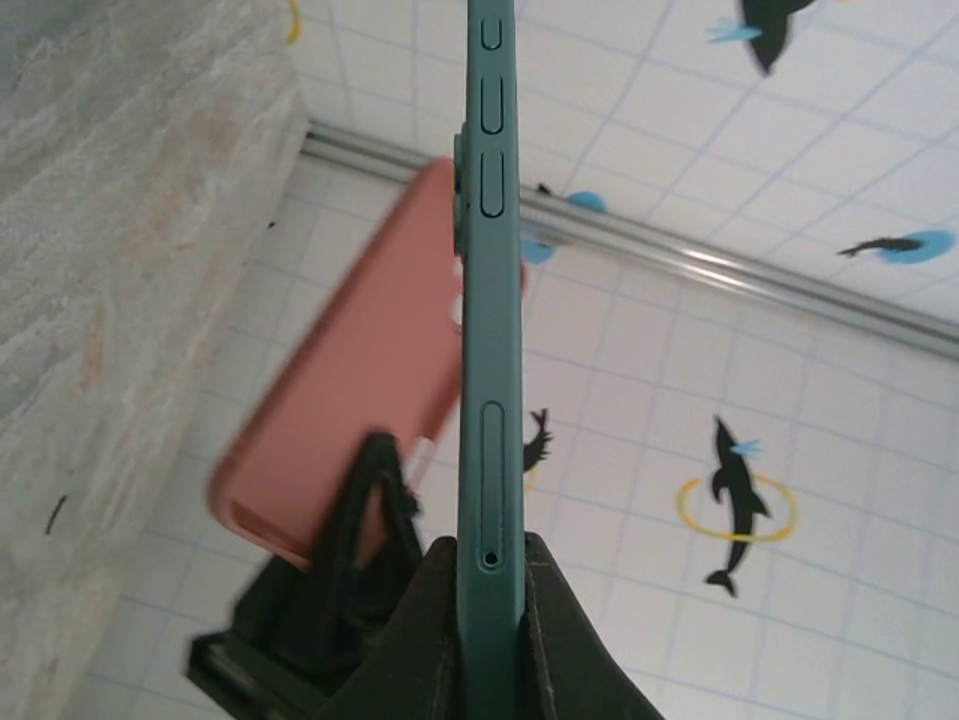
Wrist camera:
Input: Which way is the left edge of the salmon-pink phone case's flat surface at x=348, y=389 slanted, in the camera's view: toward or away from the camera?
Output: toward the camera
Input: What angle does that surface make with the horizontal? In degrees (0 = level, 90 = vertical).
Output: 36 degrees
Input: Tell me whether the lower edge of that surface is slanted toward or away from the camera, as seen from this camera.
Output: away from the camera
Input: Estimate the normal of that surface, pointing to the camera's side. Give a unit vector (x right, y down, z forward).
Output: (0.80, 0.22, -0.56)
